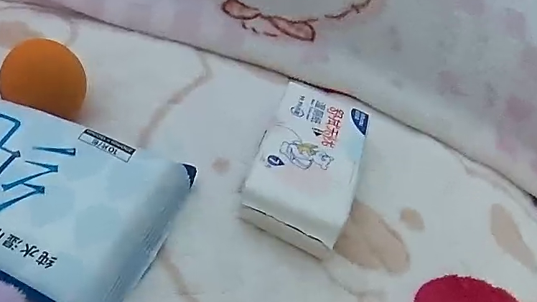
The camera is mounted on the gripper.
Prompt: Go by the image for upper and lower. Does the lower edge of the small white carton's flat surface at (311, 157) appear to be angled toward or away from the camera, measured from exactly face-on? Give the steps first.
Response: Normal (right, down, forward): (0.15, -0.72, -0.67)
Result: Toward the camera

